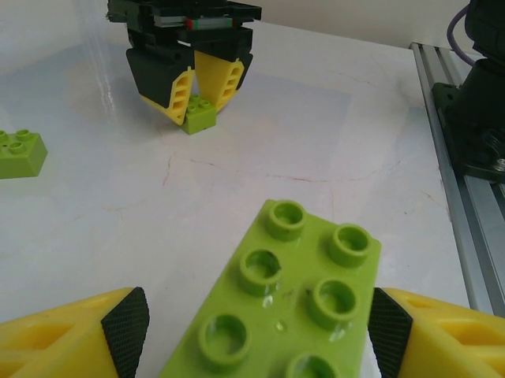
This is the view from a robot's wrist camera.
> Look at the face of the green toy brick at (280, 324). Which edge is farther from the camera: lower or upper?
Upper
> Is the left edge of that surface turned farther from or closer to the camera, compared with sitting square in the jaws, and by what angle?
Closer by 4°
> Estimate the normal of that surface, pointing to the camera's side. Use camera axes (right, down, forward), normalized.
[0.05, -0.73, -0.68]
